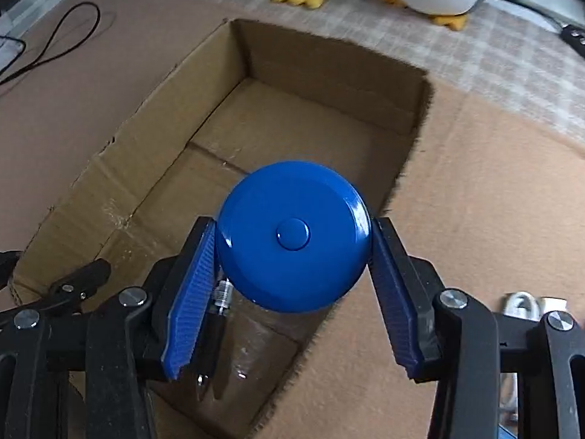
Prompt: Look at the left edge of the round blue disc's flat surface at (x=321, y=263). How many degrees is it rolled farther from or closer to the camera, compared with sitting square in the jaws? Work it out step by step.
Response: Normal (right, down, forward): (-0.03, -0.15, -0.99)
Line between the fingertips: (1.00, 0.00, 0.01)
Result: Farther from the camera by 2 degrees

